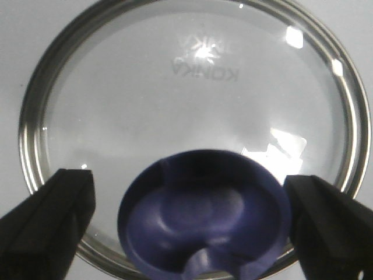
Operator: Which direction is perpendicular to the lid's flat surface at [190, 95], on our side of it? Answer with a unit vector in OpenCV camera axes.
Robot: x=0.02, y=0.37, z=-0.93
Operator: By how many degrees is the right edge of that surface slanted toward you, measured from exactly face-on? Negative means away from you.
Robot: -2
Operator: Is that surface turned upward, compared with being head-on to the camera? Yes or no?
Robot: no
